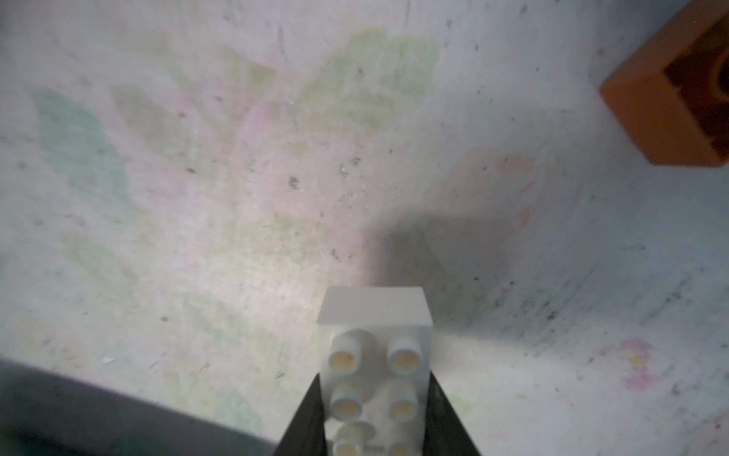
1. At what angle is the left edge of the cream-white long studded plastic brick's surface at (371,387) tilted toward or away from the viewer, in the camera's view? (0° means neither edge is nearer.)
toward the viewer by 4°
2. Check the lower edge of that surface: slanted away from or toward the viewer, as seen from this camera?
away from the viewer
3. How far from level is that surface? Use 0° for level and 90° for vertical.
9°
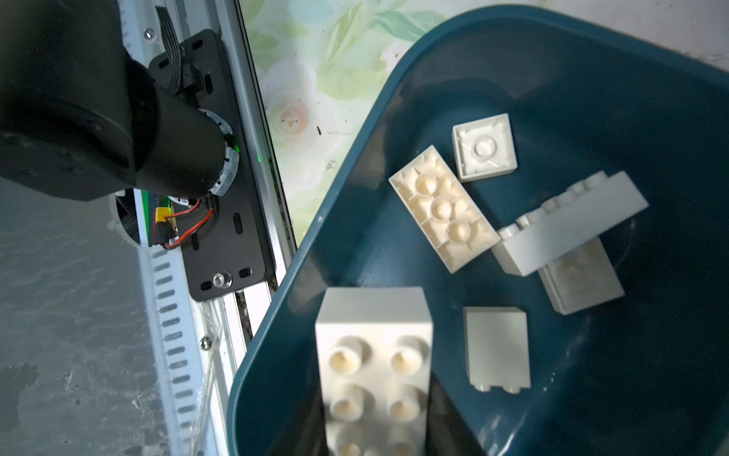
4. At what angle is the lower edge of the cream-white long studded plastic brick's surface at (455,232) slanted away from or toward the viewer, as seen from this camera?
toward the viewer by 7°
